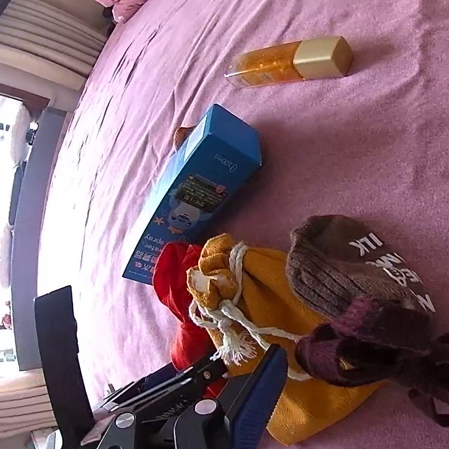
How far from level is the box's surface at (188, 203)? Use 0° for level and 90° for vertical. 72°
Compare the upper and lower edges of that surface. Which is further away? the lower edge
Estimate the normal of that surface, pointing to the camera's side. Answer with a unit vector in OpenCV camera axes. (0.02, 0.72, -0.69)
